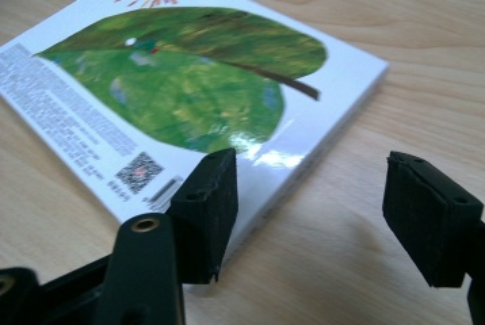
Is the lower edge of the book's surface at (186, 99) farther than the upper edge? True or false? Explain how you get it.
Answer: Normal (right, down, forward): [-0.20, -0.46, -0.87]
Result: false
